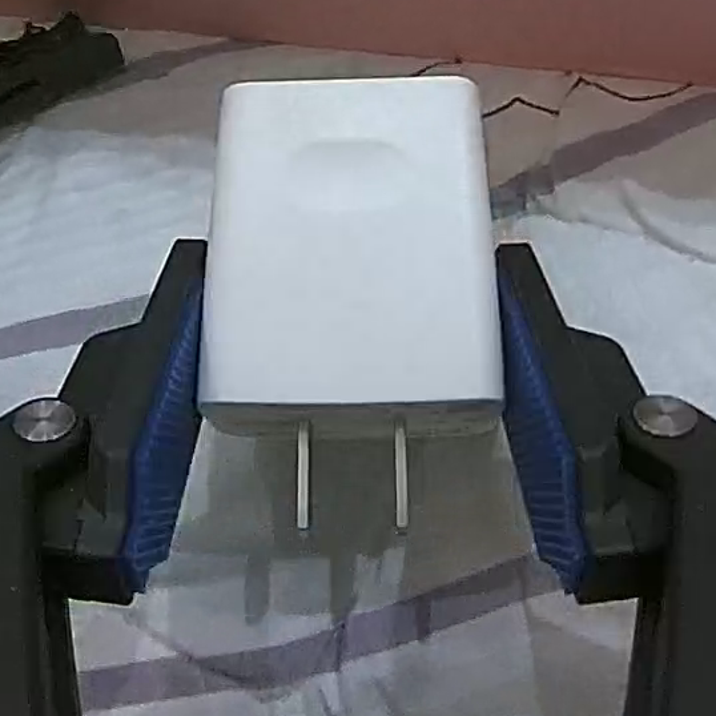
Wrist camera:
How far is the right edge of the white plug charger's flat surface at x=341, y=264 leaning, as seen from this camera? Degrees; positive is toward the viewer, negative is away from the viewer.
5
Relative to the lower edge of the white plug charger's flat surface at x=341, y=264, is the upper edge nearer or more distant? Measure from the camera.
more distant
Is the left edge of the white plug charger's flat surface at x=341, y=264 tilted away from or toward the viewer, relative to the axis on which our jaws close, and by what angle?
4° away from the viewer
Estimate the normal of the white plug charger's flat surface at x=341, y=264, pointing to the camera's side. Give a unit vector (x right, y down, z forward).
[-0.06, -0.27, -0.96]
